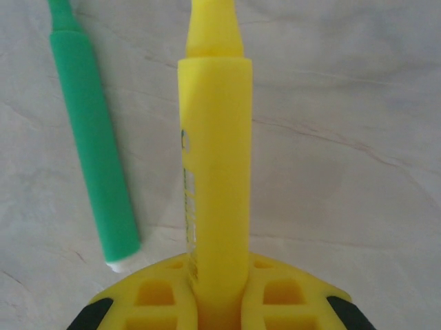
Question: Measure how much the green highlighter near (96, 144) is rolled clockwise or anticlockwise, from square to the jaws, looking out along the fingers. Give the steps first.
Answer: Ends: upper (59, 0); lower (129, 268)
Axis, lower to upper (right, down, forward): x=-0.21, y=-0.97, z=-0.09
Fingers: x=-0.02, y=-0.44, z=0.90
Result: Anticlockwise by 13°

